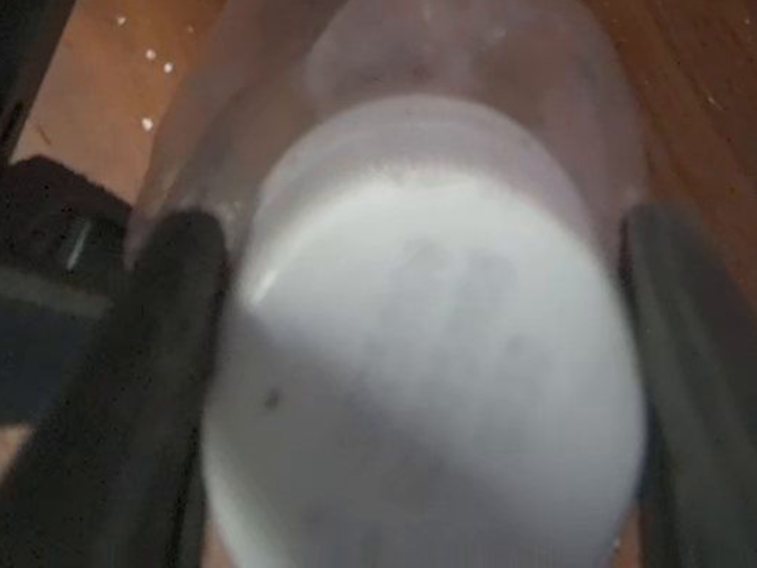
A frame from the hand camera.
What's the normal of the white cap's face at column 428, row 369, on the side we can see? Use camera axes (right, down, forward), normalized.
(0.05, 0.42, -0.91)
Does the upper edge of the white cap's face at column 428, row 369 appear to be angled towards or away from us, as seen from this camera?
Towards us.
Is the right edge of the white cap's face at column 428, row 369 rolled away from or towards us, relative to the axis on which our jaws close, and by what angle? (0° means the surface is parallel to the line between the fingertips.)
Away from us by 4 degrees.
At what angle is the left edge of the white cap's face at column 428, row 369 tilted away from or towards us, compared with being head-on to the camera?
Towards us by 6 degrees.
